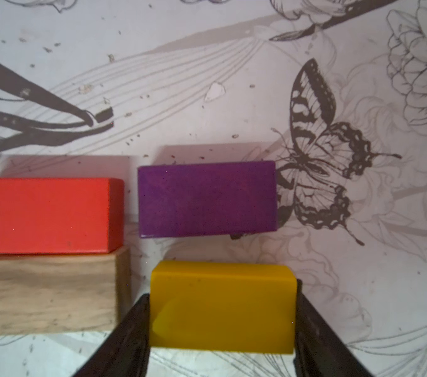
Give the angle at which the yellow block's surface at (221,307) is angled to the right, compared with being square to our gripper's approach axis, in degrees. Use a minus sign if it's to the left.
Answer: 0
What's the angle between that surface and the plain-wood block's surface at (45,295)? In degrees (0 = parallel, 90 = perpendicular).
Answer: 2°
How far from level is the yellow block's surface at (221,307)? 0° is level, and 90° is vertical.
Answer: 3°
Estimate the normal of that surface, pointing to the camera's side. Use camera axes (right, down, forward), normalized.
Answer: x=-0.05, y=0.02, z=-1.00
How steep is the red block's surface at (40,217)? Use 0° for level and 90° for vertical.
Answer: 1°
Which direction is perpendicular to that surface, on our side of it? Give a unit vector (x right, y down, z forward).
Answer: x=-0.02, y=-0.01, z=-1.00
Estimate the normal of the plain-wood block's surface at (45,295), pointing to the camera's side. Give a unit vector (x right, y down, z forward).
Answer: x=-0.02, y=0.01, z=-1.00
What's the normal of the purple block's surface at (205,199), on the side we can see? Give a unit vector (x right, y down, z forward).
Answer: x=0.01, y=-0.03, z=-1.00
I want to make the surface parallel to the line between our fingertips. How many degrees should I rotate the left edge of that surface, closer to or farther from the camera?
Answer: turn it farther from the camera by 3°
